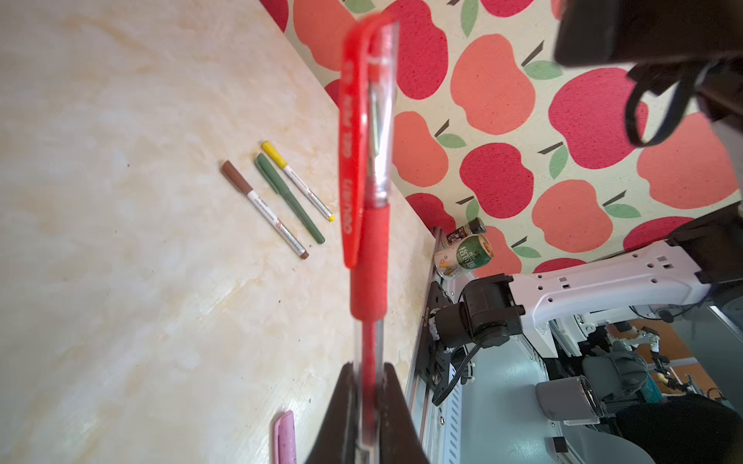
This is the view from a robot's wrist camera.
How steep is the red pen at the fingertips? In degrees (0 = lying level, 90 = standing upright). 37 degrees.
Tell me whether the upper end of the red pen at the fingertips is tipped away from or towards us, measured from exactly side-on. Towards.
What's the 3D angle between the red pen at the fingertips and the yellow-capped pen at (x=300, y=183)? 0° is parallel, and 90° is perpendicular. 40 degrees.
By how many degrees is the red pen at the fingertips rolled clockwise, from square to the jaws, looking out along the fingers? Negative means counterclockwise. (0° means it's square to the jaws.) -1
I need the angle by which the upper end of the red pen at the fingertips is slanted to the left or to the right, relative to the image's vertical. Left by 1 degree.
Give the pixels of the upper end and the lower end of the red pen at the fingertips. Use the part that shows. (x=363, y=13) and (x=369, y=461)
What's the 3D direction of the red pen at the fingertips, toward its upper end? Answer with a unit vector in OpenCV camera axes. x=-0.01, y=-0.94, z=-0.33
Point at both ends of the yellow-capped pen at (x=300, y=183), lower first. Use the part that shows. (x=333, y=220) and (x=263, y=142)
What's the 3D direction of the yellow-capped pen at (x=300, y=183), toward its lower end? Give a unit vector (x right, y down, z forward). x=0.65, y=0.70, z=0.30
